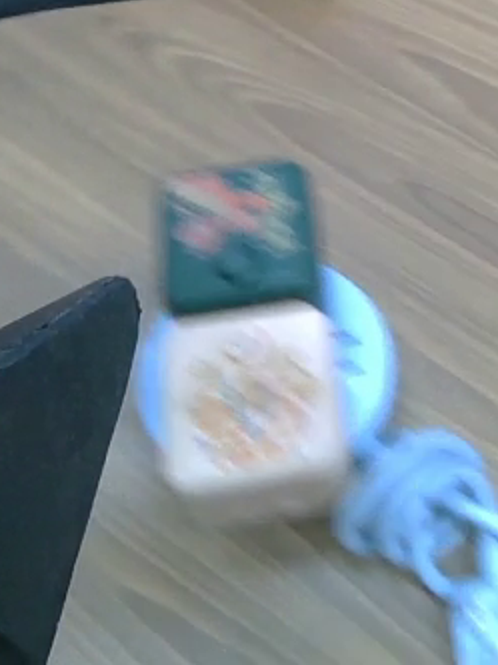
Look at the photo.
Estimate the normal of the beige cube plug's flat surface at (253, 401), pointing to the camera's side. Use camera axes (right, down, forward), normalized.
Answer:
(-0.14, -0.39, -0.91)
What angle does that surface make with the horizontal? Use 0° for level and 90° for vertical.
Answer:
1 degree.
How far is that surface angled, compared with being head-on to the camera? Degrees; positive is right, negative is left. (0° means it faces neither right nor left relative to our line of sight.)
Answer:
-8
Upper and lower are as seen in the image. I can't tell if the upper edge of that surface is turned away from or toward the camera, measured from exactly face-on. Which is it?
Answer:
Away.
